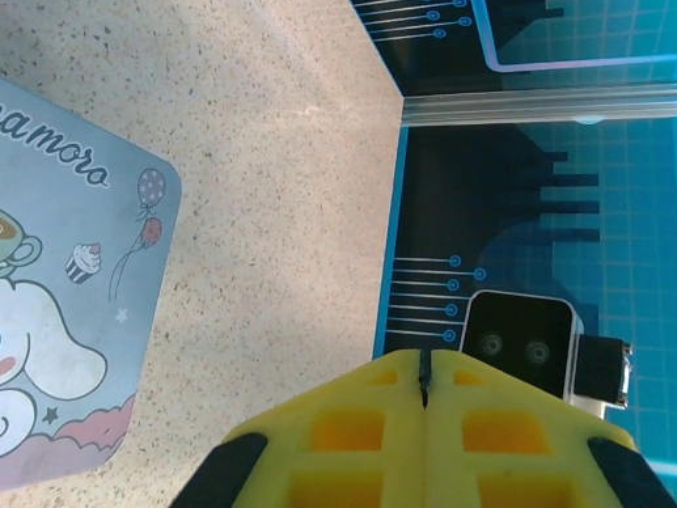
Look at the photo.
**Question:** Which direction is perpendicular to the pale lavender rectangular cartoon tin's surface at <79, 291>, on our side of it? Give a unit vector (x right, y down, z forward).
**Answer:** x=0.91, y=0.05, z=-0.42

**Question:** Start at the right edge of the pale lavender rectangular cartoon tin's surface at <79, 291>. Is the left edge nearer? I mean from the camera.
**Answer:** Yep

